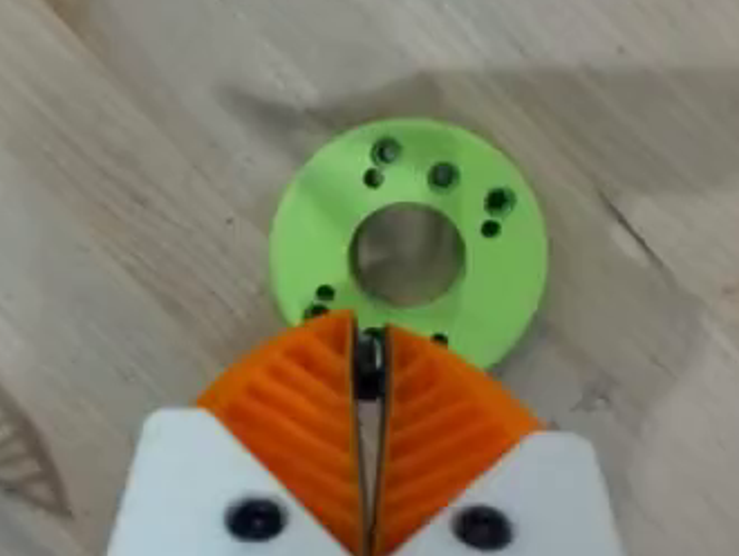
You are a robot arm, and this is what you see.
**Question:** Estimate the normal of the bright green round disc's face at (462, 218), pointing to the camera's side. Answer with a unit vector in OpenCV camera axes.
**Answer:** (-0.05, 0.16, -0.99)

